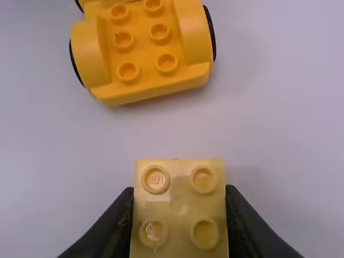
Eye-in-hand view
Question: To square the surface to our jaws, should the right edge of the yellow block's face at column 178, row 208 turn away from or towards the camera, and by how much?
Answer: Turn it away from the camera by 2°.

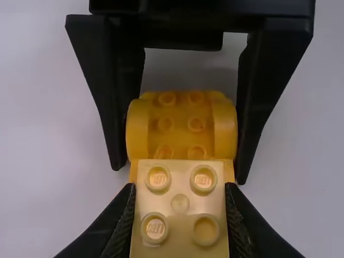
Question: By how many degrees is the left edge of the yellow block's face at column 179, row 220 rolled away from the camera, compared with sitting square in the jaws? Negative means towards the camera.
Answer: 0

